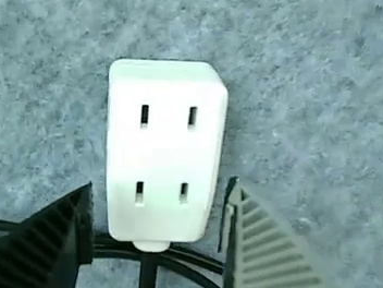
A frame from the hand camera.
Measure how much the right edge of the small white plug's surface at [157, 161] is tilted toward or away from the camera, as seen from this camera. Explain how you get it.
Normal (right, down, forward): x=0.12, y=0.43, z=-0.89
Result: 4° away

